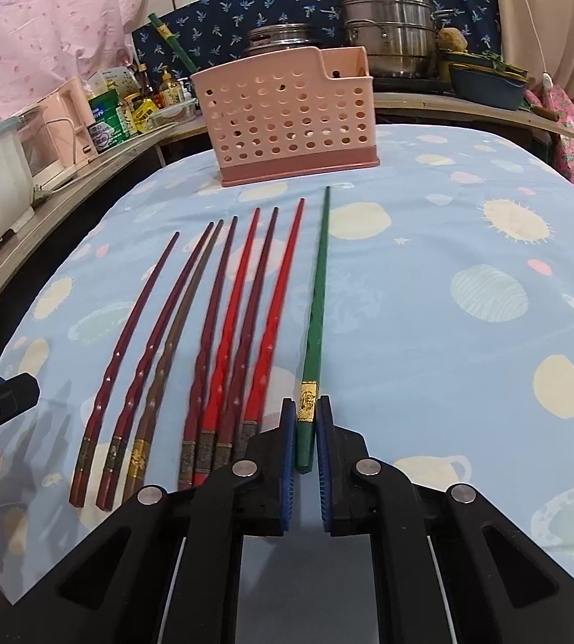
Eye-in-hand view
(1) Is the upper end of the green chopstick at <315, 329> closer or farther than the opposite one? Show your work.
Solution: Ends: upper <328, 185>; lower <301, 473>
Axis, lower to upper (right, down, forward): [0.13, -0.74, 0.66]
Result: Farther
